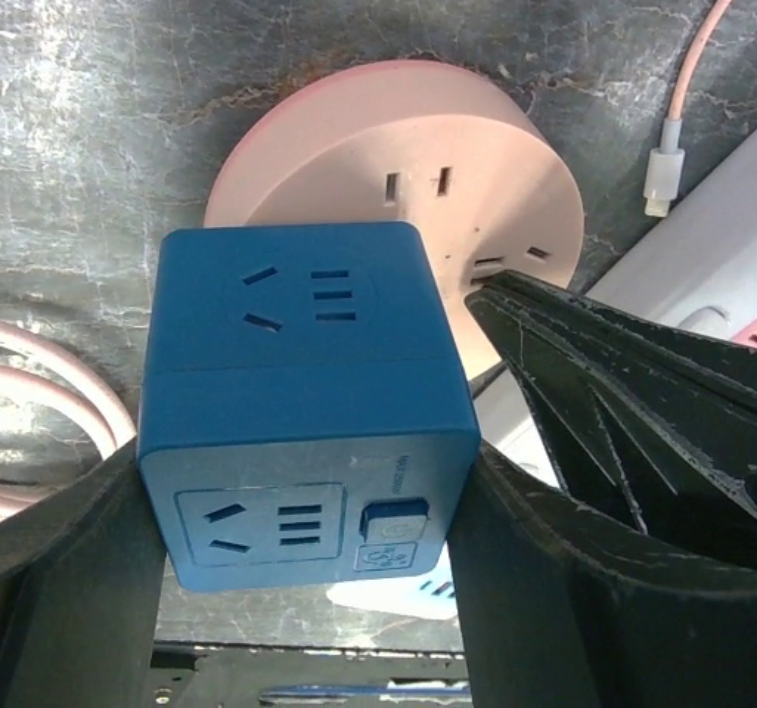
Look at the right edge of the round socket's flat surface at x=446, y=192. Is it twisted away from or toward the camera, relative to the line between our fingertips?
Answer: away
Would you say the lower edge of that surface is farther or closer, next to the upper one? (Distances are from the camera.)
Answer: farther
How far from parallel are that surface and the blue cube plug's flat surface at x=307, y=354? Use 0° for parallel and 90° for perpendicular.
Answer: 87 degrees
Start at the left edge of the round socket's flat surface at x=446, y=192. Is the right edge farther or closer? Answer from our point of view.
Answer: farther
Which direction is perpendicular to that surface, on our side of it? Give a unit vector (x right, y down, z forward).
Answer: x=0.24, y=0.70, z=-0.68
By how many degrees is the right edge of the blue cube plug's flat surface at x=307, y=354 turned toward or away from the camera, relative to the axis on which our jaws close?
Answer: 2 degrees away
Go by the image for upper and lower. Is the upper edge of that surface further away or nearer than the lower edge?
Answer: further away
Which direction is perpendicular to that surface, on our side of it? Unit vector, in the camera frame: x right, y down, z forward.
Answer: x=0.10, y=-0.67, z=-0.74
